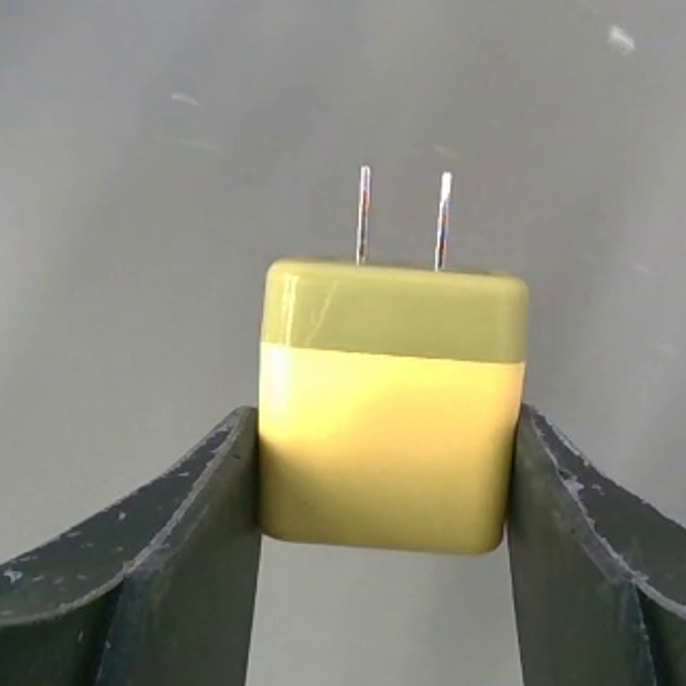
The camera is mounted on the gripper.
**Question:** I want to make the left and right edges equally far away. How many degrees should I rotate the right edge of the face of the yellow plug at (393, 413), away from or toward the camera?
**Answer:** Turn it away from the camera by 1 degree

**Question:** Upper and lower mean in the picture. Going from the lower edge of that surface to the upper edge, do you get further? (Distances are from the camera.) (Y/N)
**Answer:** N

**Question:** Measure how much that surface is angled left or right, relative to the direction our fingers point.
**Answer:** Left by 1 degree

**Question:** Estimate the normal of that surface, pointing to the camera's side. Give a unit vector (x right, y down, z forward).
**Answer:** [-0.08, 0.12, -0.99]

